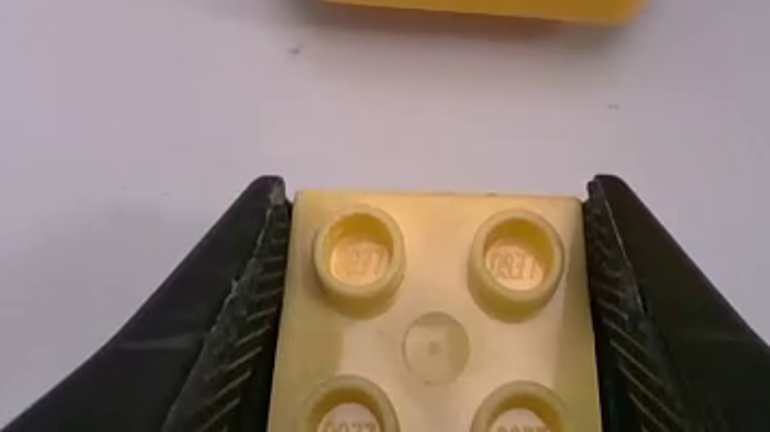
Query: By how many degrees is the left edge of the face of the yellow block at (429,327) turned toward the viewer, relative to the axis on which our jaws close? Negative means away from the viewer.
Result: 2
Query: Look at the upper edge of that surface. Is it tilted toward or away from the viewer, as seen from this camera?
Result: Away.
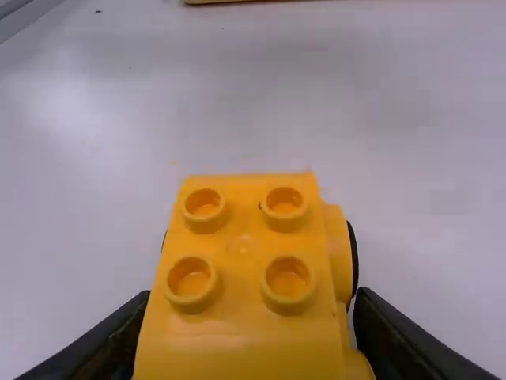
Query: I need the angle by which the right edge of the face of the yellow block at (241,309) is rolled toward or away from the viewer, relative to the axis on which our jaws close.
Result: Toward by 4°.
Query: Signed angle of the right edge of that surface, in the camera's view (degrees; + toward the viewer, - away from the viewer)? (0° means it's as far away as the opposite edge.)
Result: 7
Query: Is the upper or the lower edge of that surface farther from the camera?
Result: Upper.
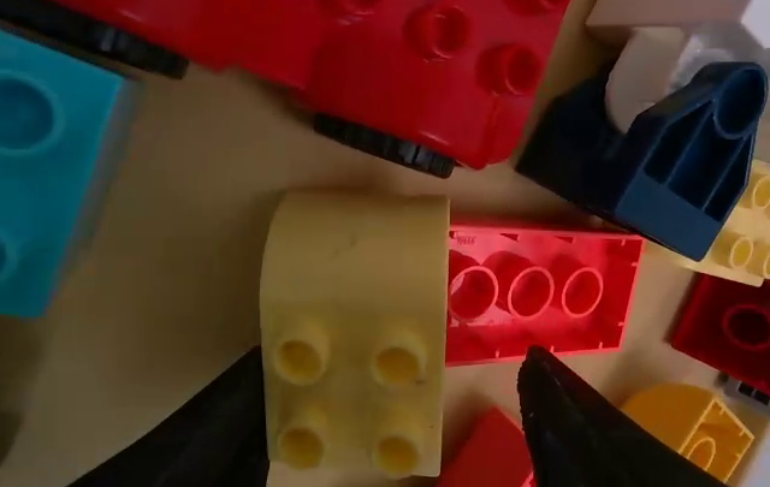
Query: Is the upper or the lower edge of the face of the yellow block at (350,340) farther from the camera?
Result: Lower.
